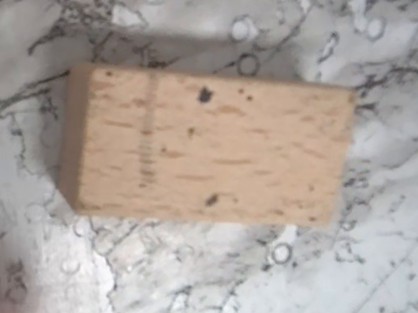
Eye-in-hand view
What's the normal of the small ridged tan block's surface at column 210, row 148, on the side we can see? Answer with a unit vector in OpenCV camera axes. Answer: (0.52, 0.25, -0.82)
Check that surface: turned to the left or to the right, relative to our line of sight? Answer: To the right.
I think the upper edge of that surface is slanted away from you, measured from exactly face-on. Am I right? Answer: No.
